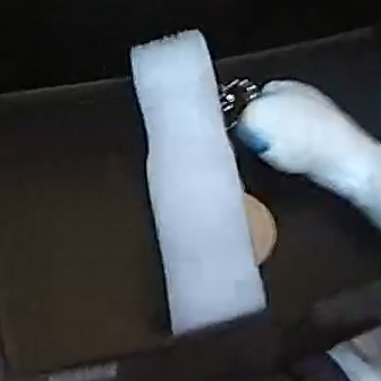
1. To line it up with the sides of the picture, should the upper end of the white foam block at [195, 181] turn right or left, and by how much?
turn it right by 12 degrees
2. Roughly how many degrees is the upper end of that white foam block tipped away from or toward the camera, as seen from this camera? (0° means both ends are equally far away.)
away by 28 degrees
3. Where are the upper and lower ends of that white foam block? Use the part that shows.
[165, 37] and [224, 325]
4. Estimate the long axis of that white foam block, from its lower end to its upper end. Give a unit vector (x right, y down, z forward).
(-0.18, -0.88, 0.44)
